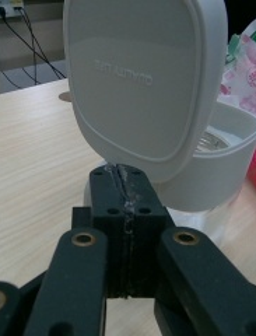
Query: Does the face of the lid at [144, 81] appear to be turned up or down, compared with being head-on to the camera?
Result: Down.
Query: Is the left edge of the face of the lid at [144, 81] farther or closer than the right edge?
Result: Farther.
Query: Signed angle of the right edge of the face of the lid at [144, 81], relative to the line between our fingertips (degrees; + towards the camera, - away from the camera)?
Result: 49
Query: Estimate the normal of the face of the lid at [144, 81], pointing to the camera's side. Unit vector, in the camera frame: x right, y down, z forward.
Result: x=-0.69, y=0.36, z=-0.63
